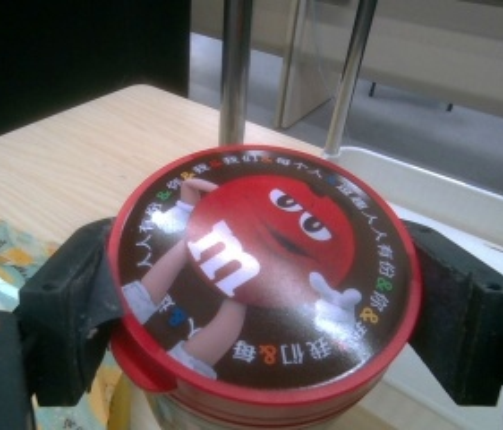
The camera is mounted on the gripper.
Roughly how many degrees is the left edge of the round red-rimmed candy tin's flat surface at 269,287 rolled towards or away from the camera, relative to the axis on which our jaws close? 2° towards
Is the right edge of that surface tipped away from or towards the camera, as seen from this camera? Away
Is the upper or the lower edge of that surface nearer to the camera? Lower
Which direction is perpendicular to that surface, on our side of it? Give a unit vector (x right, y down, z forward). (0.11, -0.61, -0.79)
